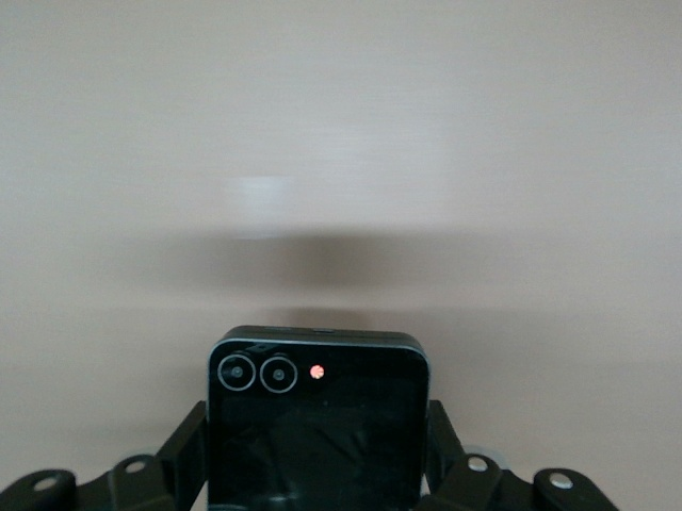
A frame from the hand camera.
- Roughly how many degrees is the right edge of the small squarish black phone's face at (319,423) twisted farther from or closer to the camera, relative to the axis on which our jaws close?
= 2 deg farther
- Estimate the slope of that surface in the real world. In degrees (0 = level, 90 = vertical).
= 4 deg
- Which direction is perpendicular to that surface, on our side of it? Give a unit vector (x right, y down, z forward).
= [0.02, 0.06, -1.00]
